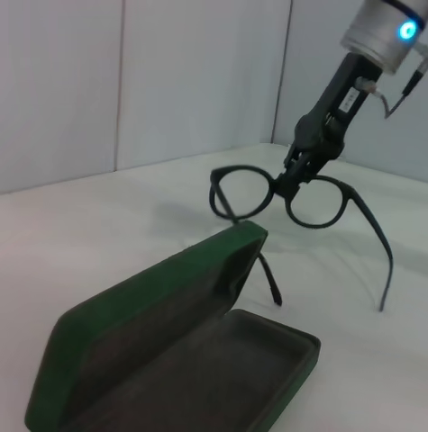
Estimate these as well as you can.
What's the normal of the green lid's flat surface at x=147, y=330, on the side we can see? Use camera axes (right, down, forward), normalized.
(0.77, 0.53, -0.34)

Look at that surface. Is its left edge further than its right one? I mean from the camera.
No

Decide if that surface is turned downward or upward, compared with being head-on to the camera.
Down

